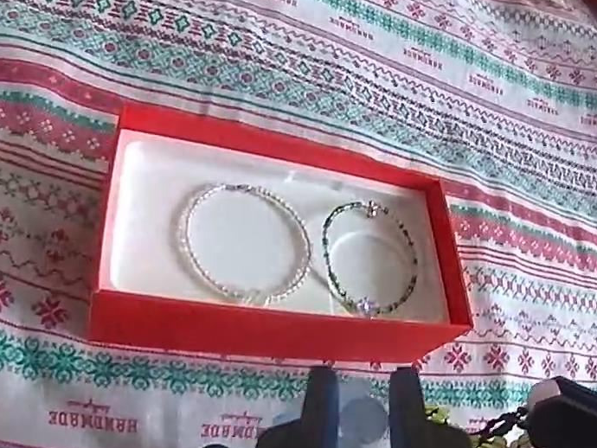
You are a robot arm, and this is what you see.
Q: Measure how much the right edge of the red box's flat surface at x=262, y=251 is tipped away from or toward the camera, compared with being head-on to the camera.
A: Away from the camera by 24°.
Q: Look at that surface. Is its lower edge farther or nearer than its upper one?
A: Nearer.
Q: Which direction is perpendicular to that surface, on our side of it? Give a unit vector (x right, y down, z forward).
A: (0.43, -0.42, -0.80)
